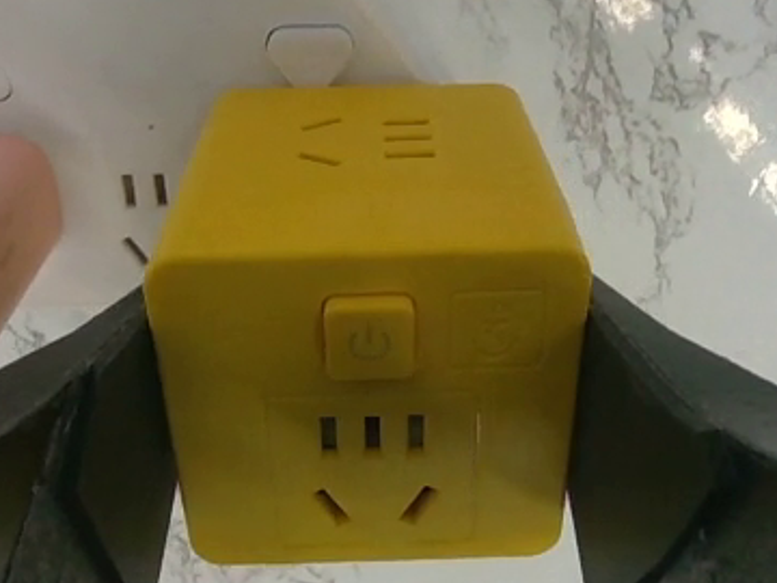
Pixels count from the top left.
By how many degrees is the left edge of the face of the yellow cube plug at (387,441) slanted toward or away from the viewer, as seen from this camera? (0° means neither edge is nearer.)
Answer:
toward by 2°
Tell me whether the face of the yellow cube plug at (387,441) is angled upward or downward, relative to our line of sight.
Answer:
down
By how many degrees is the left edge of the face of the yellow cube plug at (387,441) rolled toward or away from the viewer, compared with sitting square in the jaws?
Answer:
toward by 1°
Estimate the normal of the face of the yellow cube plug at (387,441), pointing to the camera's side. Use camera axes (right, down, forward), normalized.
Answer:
[0.03, 0.52, -0.85]
